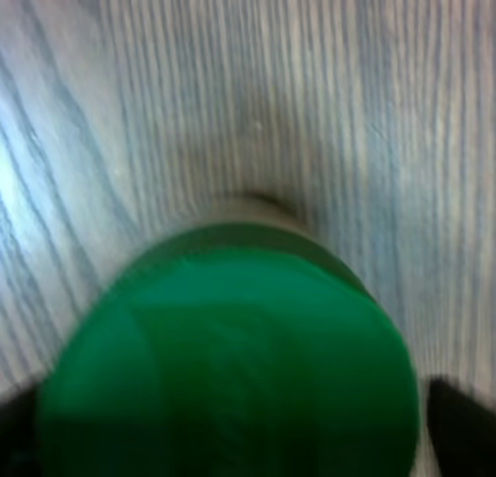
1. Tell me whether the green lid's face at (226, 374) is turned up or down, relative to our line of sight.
Down
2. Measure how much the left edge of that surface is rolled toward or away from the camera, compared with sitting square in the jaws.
Toward the camera by 3 degrees
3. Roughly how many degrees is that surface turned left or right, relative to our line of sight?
0 degrees
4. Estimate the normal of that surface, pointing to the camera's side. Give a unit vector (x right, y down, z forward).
(0.05, 0.16, -0.99)
